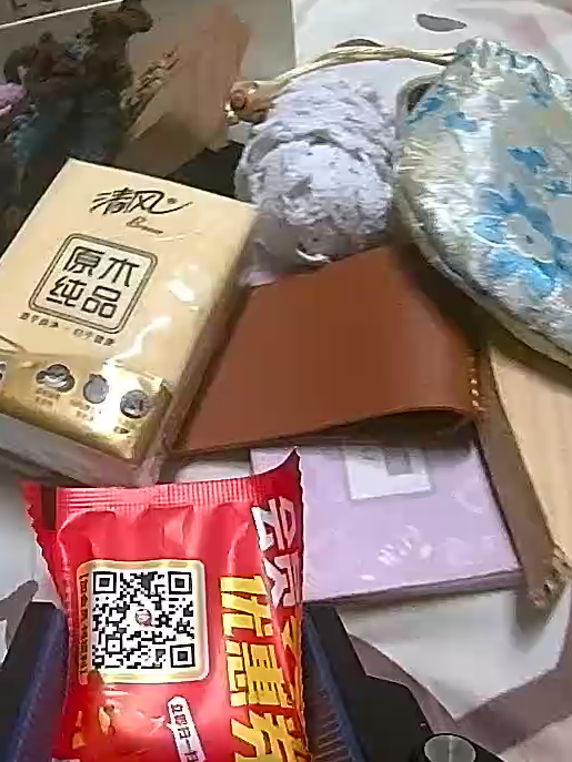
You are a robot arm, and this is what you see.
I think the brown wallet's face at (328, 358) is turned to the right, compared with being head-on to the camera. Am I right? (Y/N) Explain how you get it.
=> Normal (right, down, forward): [-0.28, -0.42, -0.86]
Result: N
